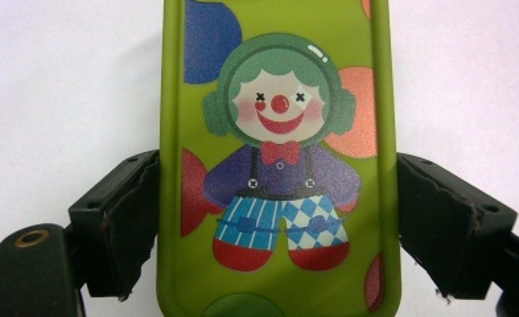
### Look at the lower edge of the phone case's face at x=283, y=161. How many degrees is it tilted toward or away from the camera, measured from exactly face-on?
Toward by 5°.

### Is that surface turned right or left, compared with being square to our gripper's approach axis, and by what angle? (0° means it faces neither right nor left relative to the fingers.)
0°.

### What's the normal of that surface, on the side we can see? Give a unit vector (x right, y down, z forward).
x=0.04, y=-0.09, z=-1.00

